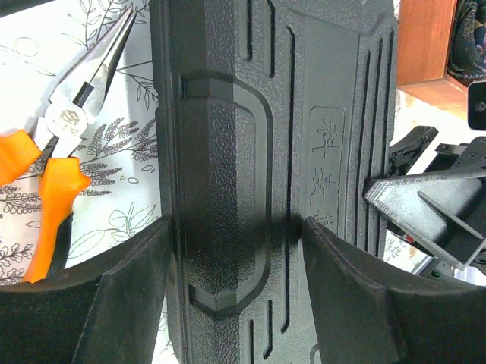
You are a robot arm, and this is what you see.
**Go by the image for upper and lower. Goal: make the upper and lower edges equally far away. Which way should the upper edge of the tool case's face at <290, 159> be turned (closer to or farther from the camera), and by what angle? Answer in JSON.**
{"turn": "farther", "degrees": 7}

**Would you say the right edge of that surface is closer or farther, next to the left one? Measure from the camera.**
farther

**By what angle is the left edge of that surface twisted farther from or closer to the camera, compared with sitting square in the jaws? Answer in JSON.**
{"direction": "closer", "degrees": 39}

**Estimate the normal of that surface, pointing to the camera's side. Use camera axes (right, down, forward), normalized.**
[0.63, 0.14, -0.76]

